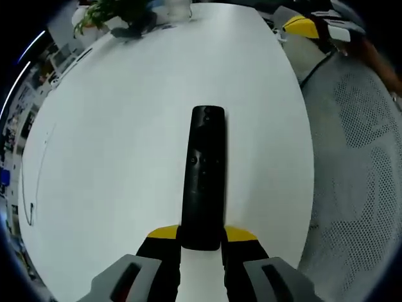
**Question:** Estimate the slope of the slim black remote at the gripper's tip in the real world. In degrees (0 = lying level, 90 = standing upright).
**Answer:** 1 degree

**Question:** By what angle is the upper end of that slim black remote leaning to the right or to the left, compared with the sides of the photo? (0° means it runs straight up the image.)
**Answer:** 4 degrees right

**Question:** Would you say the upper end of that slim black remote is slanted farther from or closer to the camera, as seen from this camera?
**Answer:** farther

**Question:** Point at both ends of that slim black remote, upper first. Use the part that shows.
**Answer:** column 209, row 105 and column 200, row 250

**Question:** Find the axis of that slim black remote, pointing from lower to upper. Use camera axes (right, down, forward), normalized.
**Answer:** [0.07, -0.94, 0.33]

